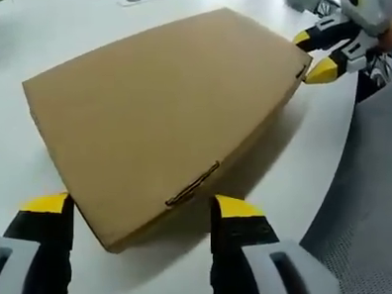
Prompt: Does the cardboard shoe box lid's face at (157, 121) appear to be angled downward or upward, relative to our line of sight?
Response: up

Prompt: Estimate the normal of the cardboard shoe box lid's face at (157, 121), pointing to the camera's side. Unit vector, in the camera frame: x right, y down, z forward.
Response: (0.19, -0.50, -0.84)

